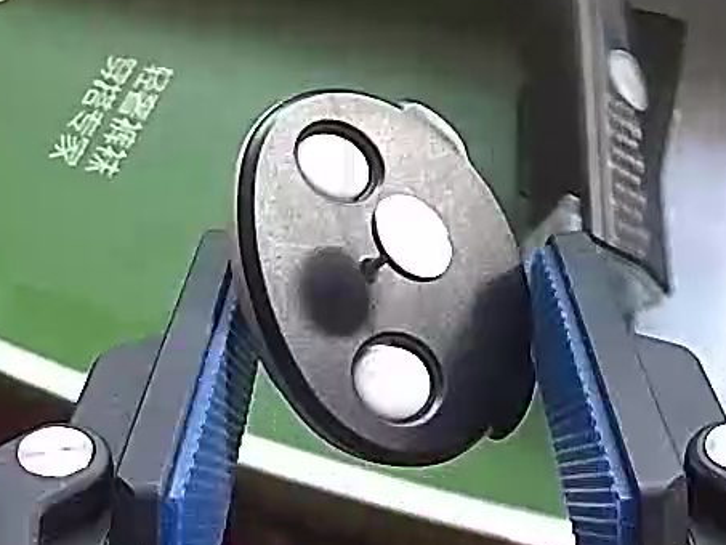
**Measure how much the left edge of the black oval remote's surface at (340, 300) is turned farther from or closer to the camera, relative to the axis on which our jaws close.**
22° closer

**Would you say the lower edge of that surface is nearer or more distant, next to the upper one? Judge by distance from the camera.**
Nearer

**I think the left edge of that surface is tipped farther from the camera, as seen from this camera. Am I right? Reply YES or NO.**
NO

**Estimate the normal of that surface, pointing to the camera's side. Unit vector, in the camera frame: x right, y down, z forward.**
[0.37, -0.35, -0.86]

